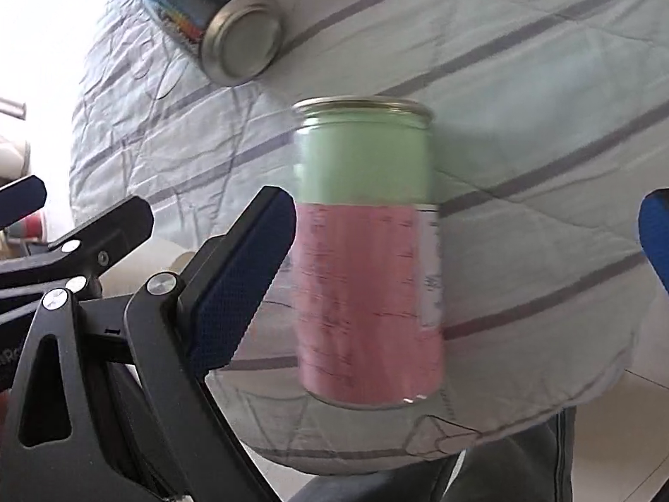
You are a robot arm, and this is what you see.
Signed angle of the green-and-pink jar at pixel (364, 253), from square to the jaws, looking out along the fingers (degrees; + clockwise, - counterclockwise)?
-3
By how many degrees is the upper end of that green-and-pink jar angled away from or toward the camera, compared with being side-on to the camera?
4° toward the camera
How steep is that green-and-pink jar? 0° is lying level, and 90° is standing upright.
2°
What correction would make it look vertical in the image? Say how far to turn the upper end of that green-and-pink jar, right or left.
turn it 2° right
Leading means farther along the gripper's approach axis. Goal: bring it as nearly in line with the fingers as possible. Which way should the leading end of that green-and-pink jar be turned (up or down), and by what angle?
turn it 55° down
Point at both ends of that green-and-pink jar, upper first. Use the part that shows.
(364, 96) and (374, 407)
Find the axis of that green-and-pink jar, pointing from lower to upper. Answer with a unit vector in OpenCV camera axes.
[0.00, -1.00, -0.05]
